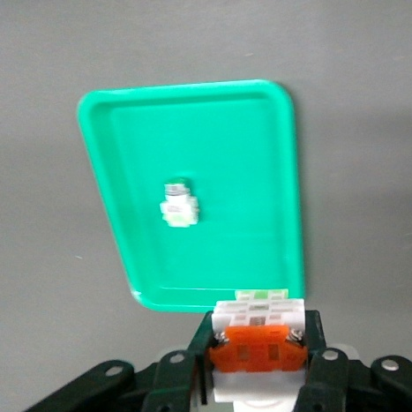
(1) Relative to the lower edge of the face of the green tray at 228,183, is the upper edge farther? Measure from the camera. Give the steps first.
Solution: Normal (right, down, forward): [-0.32, 0.41, -0.85]
Result: No
